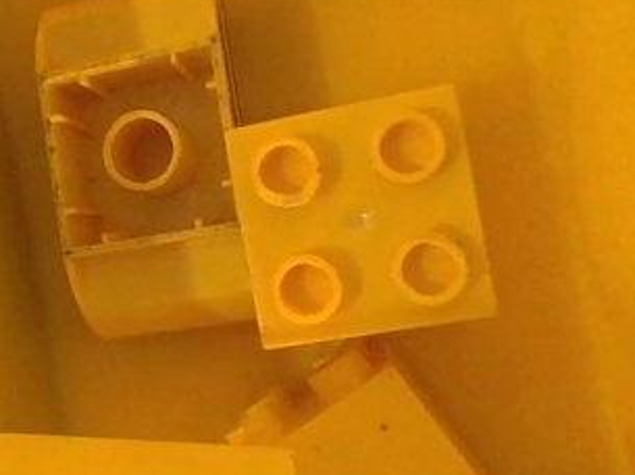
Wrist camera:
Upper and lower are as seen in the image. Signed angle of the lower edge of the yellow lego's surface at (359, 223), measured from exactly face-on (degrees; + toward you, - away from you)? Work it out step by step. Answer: Normal (right, down, forward): (-0.05, 0.03, -1.00)
Result: -1
